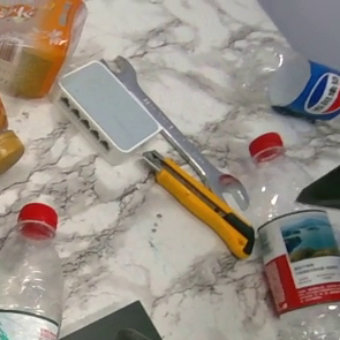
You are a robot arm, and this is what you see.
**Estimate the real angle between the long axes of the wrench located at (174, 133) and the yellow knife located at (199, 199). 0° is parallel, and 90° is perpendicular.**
10 degrees

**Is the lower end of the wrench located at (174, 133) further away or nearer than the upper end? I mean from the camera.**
nearer

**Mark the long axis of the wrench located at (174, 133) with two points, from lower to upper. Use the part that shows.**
(242, 210) and (106, 55)

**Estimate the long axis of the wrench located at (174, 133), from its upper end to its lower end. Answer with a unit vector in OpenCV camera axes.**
x=0.64, y=0.76, z=-0.09

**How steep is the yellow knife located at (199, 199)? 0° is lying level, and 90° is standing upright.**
2 degrees

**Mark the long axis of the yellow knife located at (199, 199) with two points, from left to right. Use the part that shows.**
(145, 152) and (256, 249)

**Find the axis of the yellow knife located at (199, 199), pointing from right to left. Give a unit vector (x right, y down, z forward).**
x=-0.74, y=-0.67, z=-0.02

